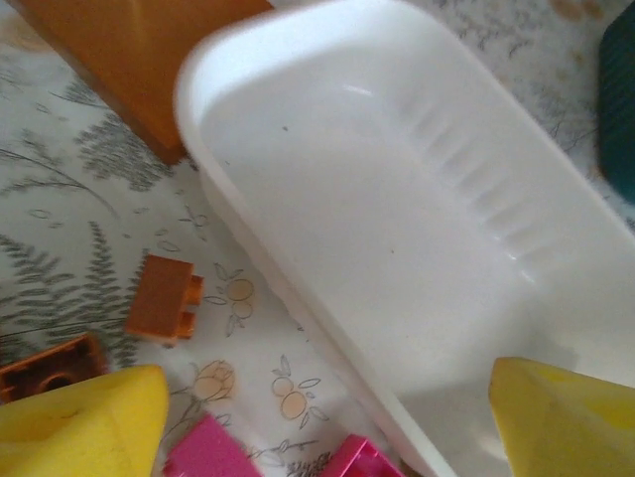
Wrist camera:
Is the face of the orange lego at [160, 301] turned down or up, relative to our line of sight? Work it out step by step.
Normal (right, down, forward): x=0.27, y=-0.34, z=-0.90
Result: up

